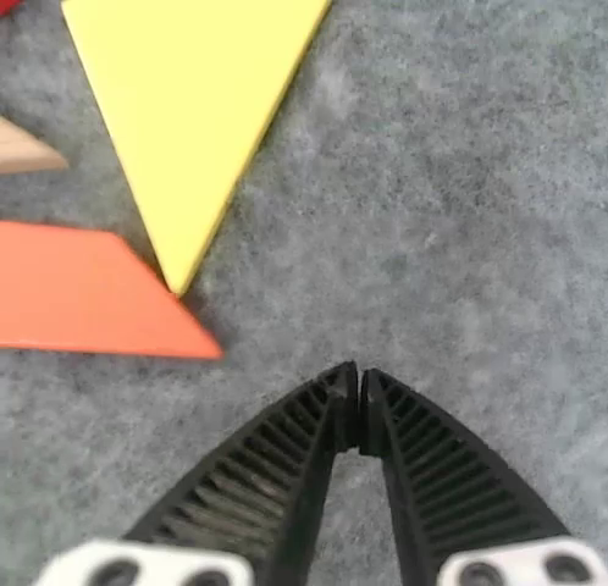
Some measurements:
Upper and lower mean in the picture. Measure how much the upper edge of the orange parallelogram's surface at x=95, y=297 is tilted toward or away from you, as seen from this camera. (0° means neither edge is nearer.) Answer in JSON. {"direction": "away", "degrees": 4}
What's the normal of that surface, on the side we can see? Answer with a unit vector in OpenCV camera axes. (0.16, -0.07, -0.99)
